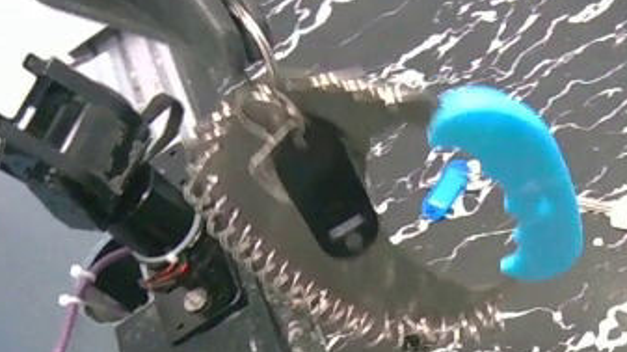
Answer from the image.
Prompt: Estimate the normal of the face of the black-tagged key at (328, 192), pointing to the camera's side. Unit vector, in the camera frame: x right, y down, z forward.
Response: [0.00, 0.33, -0.94]

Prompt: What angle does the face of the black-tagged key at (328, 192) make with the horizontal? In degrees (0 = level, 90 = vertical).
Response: 68°

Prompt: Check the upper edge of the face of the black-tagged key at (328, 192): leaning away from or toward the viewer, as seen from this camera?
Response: Toward

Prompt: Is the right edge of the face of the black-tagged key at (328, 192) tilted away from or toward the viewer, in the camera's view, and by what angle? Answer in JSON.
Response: {"direction": "away", "degrees": 1}

